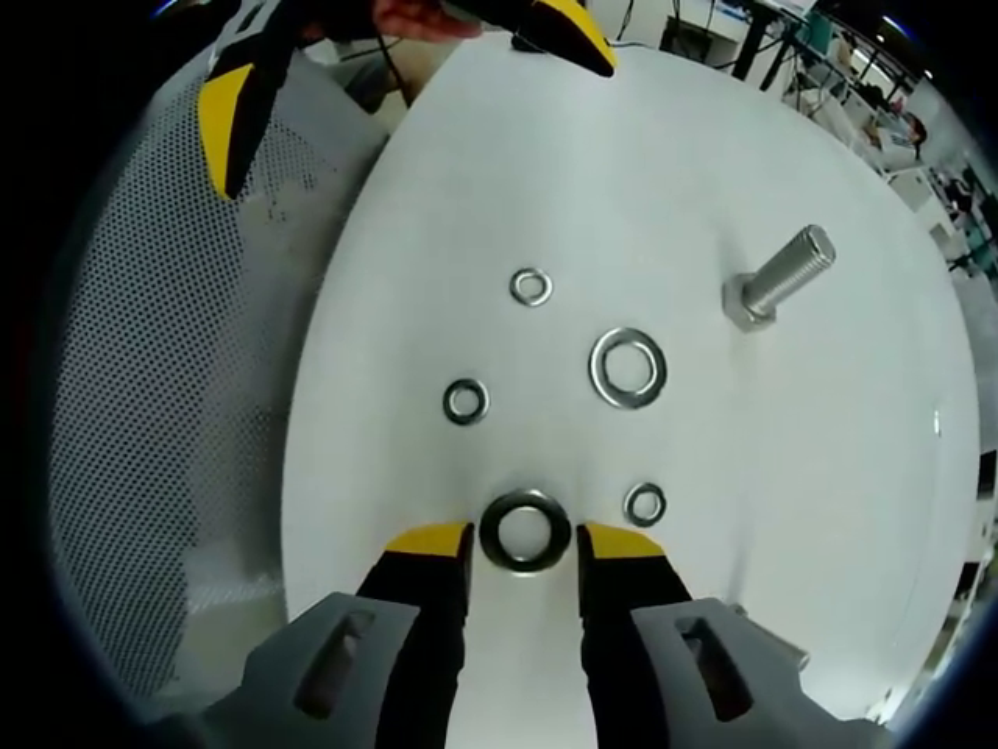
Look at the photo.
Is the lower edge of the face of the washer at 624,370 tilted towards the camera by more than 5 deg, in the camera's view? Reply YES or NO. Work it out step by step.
Normal (right, down, forward): [-0.07, -0.26, -0.96]
Result: YES
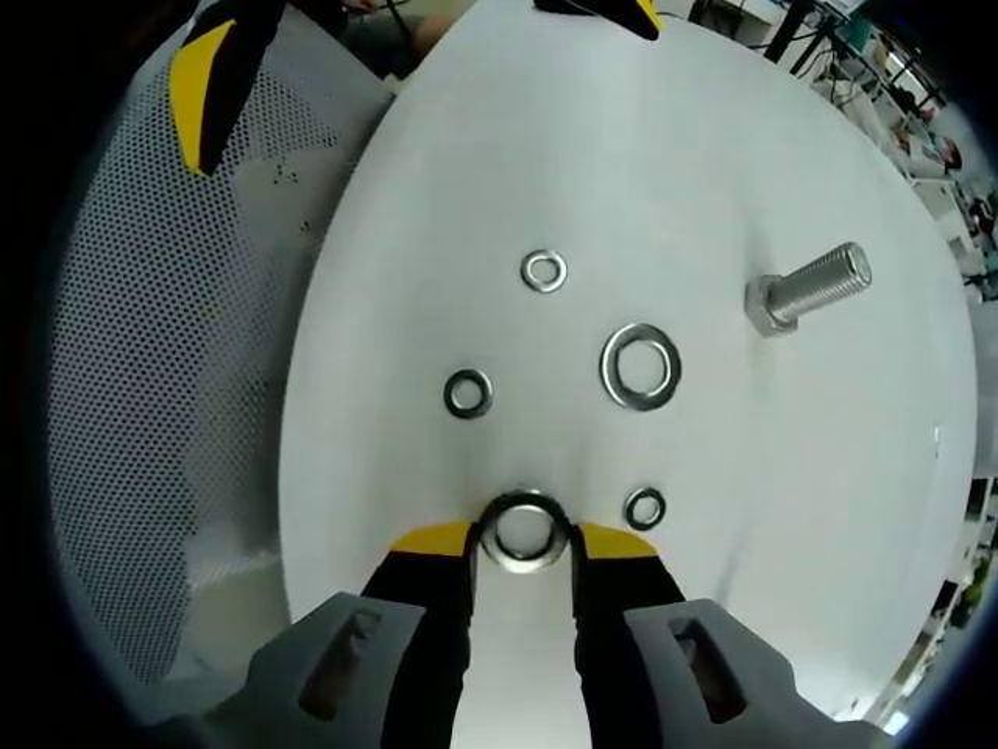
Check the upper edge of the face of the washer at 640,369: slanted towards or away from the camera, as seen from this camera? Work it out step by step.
Normal (right, down, forward): [-0.07, -0.13, -0.99]
Result: away
